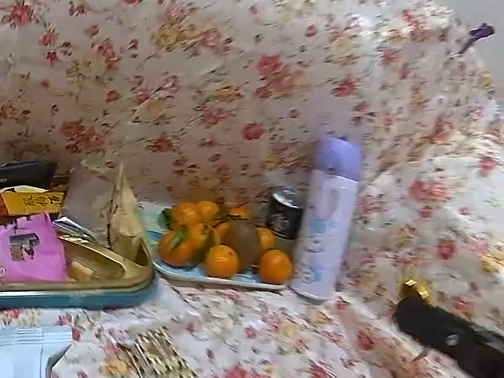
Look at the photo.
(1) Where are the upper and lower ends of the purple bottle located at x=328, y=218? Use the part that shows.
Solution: x=341, y=138 and x=308, y=298
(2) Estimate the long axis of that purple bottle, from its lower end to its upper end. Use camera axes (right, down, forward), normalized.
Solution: [0.20, -0.98, -0.07]
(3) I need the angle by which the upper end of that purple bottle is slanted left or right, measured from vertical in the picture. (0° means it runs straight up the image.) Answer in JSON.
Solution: {"direction": "right", "degrees": 12}
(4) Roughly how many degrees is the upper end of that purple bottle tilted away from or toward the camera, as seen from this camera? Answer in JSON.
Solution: {"direction": "toward", "degrees": 5}
